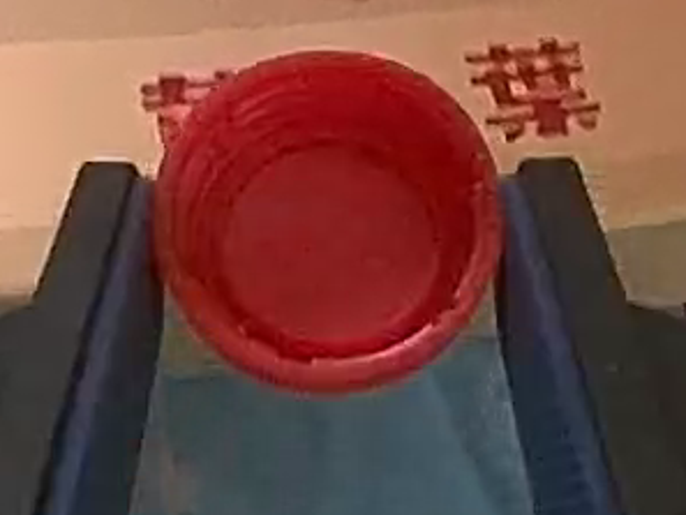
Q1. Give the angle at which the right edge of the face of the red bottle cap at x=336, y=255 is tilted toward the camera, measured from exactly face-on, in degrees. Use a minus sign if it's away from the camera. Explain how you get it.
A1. Normal (right, down, forward): x=0.12, y=-0.13, z=-0.98
Result: -7

